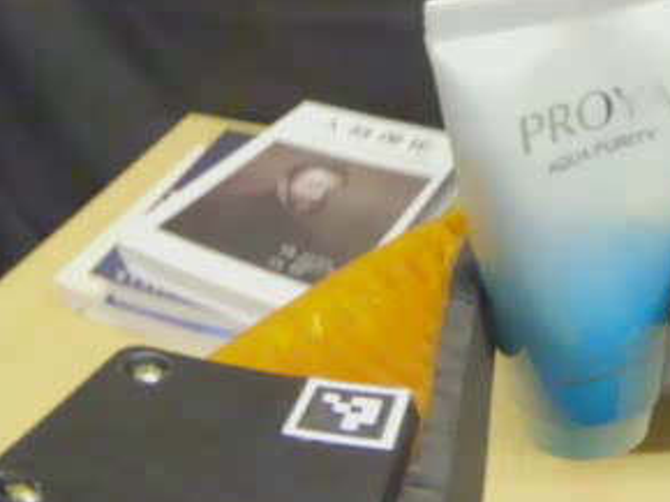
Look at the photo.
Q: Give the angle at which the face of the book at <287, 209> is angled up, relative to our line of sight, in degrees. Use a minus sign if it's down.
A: 50
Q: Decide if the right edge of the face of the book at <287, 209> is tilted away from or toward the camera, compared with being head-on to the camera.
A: toward the camera
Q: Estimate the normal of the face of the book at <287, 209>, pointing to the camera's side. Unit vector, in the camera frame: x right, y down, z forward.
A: [-0.07, -0.72, -0.69]
